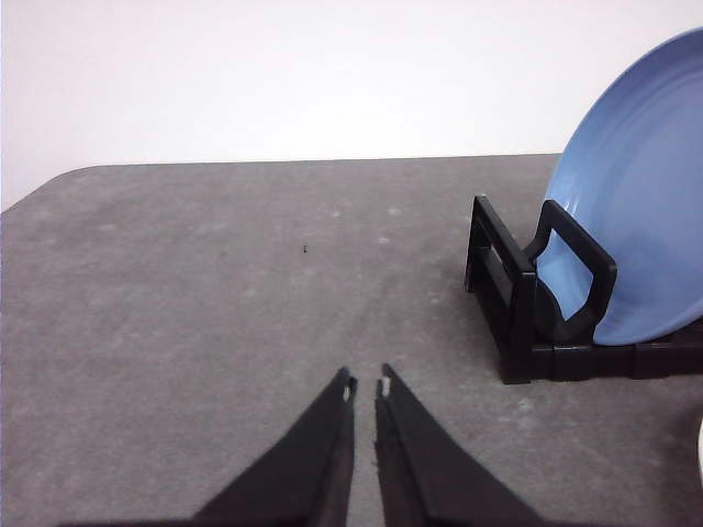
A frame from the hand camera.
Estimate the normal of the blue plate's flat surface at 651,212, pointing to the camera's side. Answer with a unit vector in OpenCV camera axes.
(-0.94, -0.27, -0.20)
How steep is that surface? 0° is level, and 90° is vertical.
69°
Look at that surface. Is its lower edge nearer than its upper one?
yep
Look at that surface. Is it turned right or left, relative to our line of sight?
left
